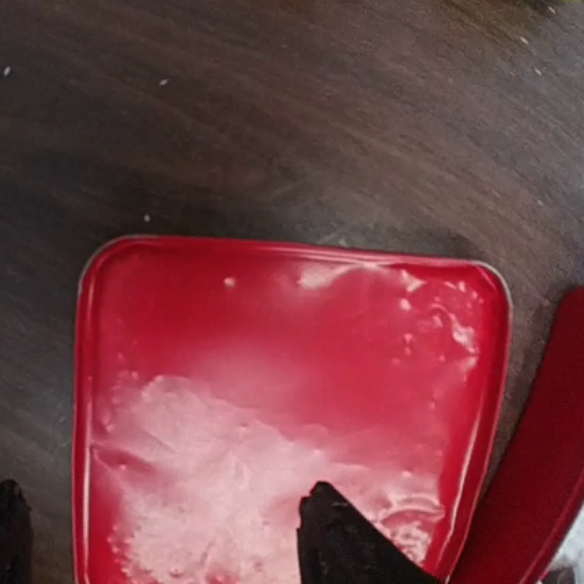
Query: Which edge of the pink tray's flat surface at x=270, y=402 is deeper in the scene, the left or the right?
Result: the right edge
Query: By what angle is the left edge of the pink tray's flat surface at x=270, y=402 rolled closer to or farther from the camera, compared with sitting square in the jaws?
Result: farther from the camera by 3 degrees
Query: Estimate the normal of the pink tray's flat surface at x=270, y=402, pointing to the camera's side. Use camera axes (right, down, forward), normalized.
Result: [0.22, 0.05, -0.97]
